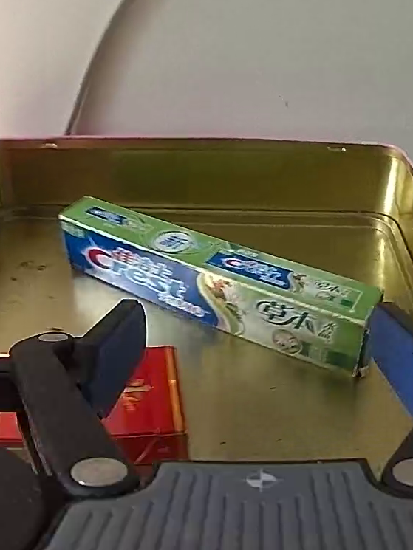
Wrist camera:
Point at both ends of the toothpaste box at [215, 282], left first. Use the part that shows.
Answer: [60, 217] and [372, 339]
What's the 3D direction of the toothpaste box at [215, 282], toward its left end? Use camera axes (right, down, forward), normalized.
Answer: x=-0.84, y=-0.33, z=0.43
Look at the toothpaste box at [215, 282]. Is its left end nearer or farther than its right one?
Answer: farther
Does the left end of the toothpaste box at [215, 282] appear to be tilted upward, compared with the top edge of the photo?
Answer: yes
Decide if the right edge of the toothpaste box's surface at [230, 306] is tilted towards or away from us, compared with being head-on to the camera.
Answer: towards
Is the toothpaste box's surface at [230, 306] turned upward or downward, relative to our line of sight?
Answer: down
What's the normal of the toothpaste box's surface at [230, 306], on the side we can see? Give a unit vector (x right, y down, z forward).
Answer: x=-0.53, y=0.52, z=-0.67
